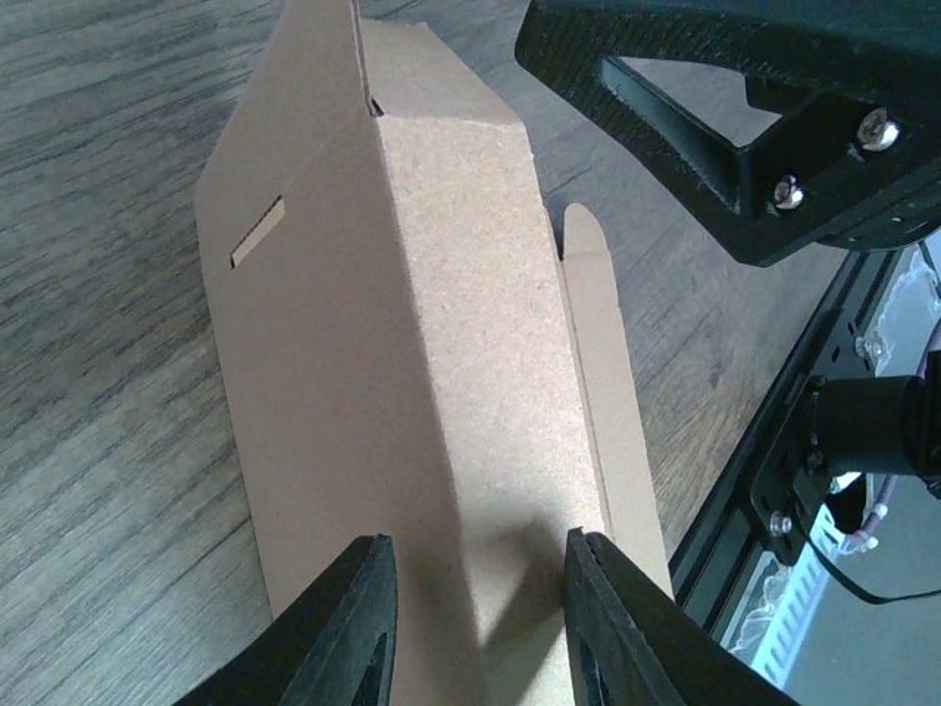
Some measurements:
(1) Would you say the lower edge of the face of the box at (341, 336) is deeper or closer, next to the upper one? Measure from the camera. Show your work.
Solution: Normal (right, down, forward): (-0.80, 0.15, -0.58)
Result: Deeper
